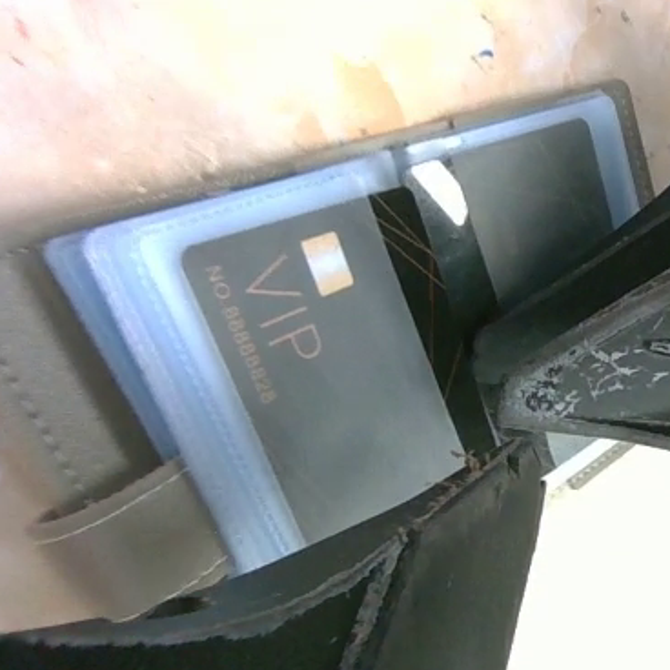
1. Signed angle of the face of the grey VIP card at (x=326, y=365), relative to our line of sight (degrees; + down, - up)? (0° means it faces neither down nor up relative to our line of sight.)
5
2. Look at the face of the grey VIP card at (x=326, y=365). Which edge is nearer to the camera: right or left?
The left edge.
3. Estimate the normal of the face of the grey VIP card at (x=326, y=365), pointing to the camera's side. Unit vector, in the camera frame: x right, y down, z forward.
[0.50, 0.05, -0.87]
